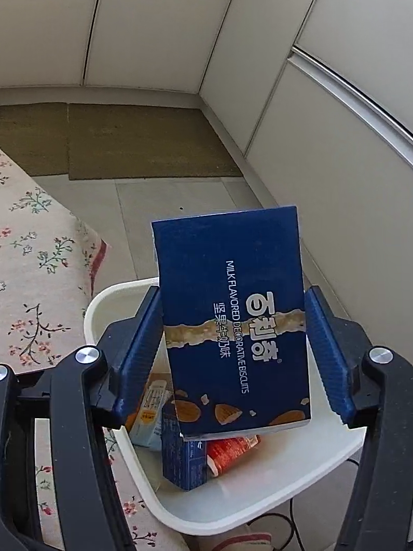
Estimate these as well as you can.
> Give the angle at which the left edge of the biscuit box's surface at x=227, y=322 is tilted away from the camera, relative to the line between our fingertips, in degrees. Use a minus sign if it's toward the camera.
-2
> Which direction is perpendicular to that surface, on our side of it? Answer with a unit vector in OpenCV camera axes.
(-0.04, 0.04, -1.00)
